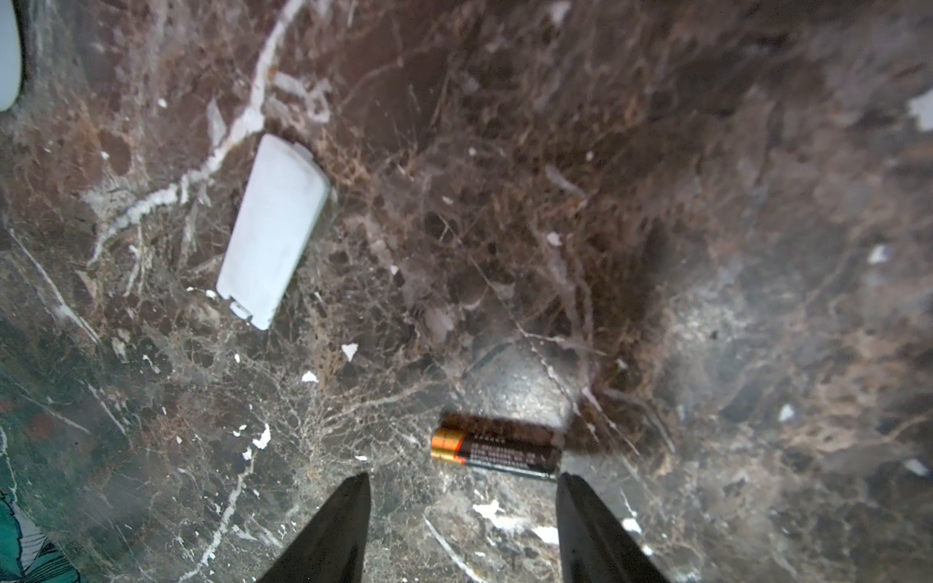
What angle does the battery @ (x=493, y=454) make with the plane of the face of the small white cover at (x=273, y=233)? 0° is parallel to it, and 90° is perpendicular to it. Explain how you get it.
Ends: right (x=560, y=467); left (x=431, y=442)
Axis, left to right (right, down, forward): (0.96, 0.05, -0.28)
Other normal: (-0.27, 0.25, -0.93)
Result: 1 degree
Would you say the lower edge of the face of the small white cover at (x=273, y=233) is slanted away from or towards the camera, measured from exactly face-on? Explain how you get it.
Normal (right, down, forward): (-0.27, 0.25, -0.93)
Result: away
